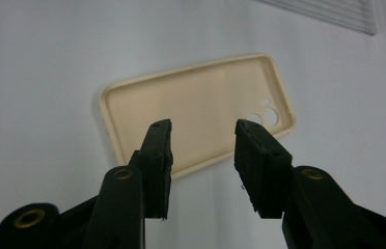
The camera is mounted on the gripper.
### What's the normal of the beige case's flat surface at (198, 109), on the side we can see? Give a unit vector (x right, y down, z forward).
(0.37, -0.18, -0.91)

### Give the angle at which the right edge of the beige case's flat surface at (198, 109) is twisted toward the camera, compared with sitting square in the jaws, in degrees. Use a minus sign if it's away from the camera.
-19

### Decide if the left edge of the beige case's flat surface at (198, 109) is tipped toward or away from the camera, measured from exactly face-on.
toward the camera

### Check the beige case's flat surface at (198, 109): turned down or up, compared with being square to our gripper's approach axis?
up

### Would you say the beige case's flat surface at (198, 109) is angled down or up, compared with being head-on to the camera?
up

